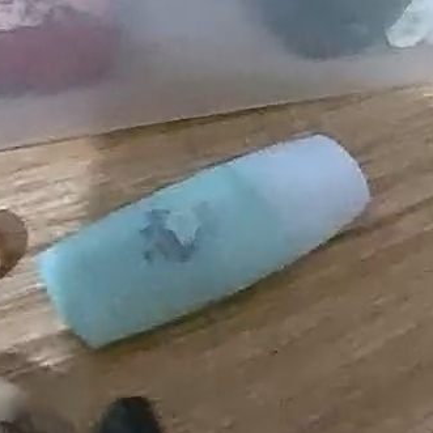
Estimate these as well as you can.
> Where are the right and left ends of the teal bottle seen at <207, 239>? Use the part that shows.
<359, 163> and <52, 311>
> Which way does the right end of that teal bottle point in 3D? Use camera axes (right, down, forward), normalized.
(0.77, -0.35, 0.54)
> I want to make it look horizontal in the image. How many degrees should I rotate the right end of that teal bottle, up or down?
Turn it down by 26°
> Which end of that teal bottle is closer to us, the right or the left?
Left
